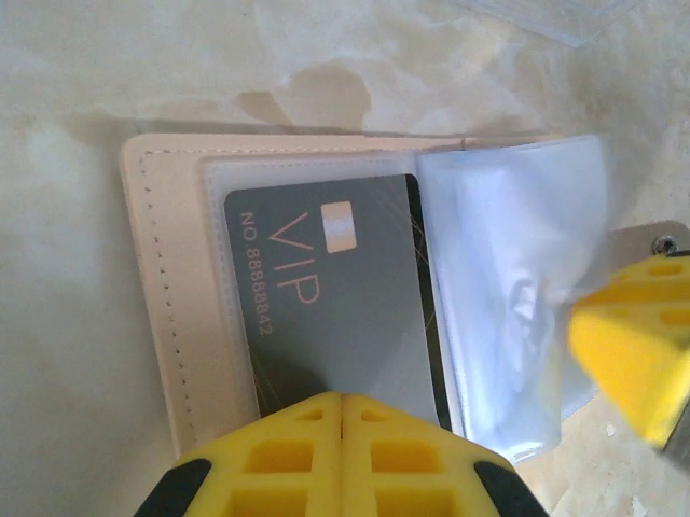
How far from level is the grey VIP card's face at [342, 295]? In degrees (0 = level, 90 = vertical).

3 degrees.

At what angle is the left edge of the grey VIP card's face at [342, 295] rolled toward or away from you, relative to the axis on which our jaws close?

32 degrees toward me.

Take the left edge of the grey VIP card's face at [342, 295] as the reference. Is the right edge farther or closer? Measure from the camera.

Farther.

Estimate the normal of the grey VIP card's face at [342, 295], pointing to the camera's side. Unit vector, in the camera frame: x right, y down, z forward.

[0.55, -0.06, -0.84]

